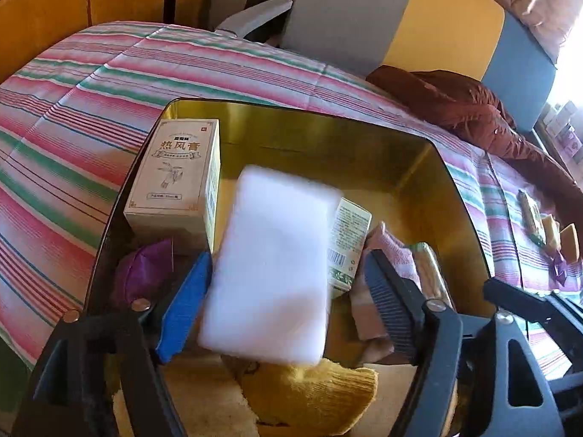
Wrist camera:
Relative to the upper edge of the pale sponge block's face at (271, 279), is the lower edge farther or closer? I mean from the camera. closer
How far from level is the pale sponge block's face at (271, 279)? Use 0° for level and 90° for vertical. 4°
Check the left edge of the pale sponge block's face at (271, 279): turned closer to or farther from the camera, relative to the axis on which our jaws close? closer
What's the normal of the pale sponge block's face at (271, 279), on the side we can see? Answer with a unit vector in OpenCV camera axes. (0.22, -0.55, -0.81)
